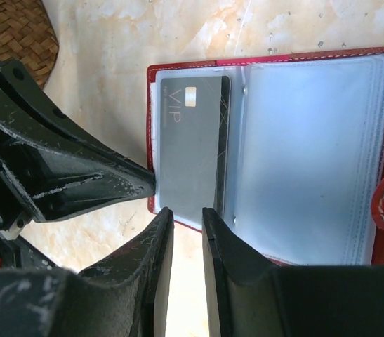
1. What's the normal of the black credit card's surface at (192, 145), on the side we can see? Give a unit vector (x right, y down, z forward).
x=-0.66, y=0.12, z=-0.74
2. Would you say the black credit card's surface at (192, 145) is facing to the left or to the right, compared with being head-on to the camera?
left
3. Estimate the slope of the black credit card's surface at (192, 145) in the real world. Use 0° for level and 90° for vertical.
0°
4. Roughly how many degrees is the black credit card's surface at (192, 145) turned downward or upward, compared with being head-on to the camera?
5° down
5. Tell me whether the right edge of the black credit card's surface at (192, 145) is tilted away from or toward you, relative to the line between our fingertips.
toward
